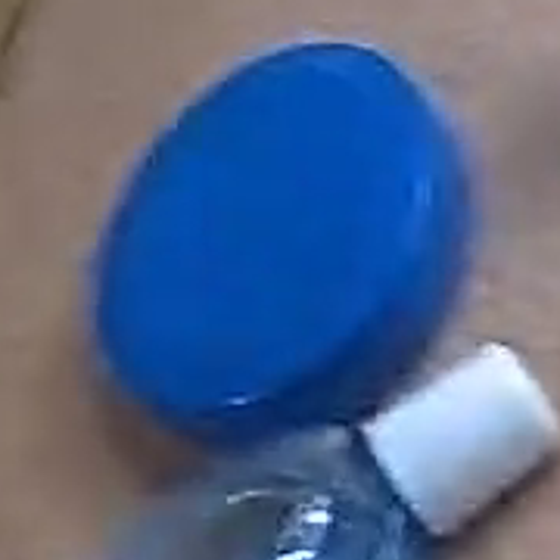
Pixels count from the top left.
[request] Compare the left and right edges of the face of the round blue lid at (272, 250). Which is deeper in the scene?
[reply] left
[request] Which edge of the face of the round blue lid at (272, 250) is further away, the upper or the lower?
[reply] upper
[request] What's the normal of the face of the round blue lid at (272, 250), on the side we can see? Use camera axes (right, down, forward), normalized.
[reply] [-0.53, -0.47, -0.70]
